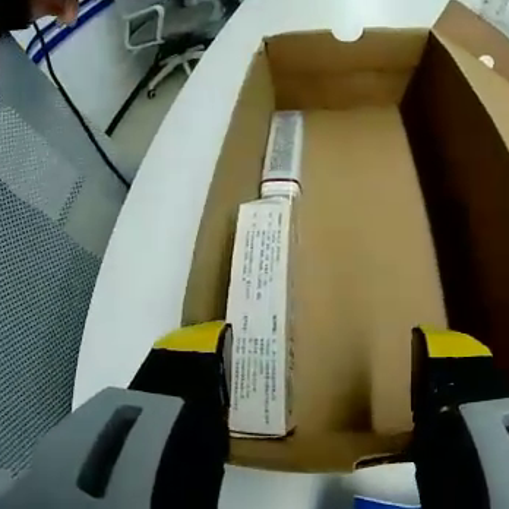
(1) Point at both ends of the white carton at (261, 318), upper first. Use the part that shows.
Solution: (268, 198) and (260, 437)
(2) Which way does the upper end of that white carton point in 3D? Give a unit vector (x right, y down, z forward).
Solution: (0.08, -0.90, 0.43)
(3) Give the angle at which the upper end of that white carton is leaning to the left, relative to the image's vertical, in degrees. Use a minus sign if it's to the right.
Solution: -2
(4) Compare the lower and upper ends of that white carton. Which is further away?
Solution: Upper
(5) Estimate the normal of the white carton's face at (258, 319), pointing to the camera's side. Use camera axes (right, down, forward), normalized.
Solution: (-0.21, -0.44, -0.87)
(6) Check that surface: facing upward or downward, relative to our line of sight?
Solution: Up
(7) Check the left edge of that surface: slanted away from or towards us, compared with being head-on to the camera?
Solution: Away
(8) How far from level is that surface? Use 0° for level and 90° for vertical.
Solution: 2°
